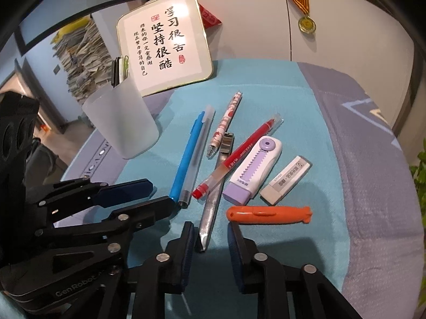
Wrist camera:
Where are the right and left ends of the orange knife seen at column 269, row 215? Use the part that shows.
column 312, row 215 and column 226, row 214
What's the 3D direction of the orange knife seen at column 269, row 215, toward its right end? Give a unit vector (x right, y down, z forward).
x=0.98, y=0.00, z=-0.18
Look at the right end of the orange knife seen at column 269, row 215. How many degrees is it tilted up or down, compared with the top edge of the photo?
down by 1°
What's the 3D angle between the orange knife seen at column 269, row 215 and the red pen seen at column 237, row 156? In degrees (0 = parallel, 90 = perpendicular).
54°
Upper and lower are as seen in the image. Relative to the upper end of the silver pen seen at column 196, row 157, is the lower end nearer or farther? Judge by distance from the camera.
nearer
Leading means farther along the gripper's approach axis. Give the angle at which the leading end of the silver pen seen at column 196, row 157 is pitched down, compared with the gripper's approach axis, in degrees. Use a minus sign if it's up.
-44
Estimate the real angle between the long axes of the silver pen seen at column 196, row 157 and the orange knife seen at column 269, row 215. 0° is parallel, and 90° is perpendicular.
87°
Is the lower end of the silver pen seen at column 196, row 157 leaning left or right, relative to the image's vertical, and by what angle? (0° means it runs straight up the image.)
left by 16°
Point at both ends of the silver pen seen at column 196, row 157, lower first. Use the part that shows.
column 182, row 208 and column 212, row 106
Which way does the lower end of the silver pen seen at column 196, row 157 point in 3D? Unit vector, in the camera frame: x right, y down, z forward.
x=-0.16, y=0.76, z=-0.63
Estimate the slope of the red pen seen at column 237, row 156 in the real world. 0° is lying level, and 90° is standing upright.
3°
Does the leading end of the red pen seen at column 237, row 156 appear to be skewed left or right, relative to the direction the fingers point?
right
